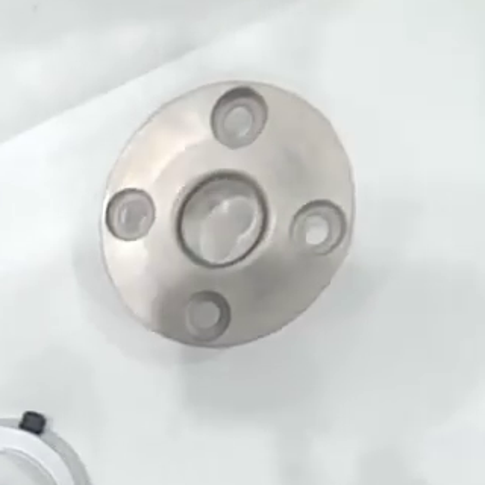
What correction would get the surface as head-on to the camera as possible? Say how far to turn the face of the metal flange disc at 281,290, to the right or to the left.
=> Turn it 3 degrees left
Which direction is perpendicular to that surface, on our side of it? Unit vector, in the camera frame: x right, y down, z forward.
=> x=0.00, y=-0.03, z=-1.00
